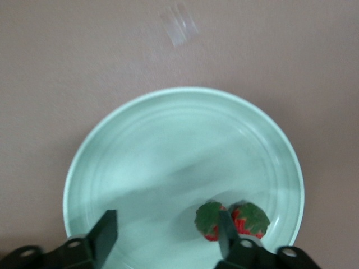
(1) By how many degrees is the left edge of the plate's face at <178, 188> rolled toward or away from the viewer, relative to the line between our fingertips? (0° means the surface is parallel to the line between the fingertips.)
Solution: 5 degrees toward the viewer
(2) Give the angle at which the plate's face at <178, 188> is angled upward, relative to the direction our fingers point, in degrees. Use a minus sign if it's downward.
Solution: -3
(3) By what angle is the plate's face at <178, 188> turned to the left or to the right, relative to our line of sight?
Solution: 4 degrees to the right
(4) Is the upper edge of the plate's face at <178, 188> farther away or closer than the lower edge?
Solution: Closer
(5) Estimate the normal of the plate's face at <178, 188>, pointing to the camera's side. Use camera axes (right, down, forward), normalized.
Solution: x=0.07, y=0.13, z=-0.99
